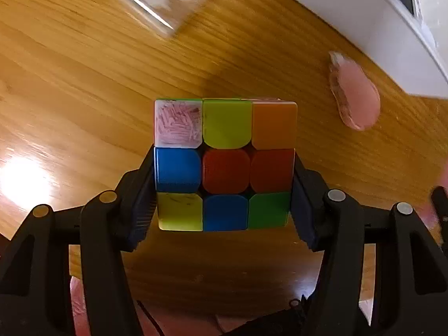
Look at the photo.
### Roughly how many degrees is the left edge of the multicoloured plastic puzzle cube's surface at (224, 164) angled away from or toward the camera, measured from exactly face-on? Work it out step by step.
Normal (right, down, forward): (0.08, 0.33, -0.94)
Result: Toward by 5 degrees.

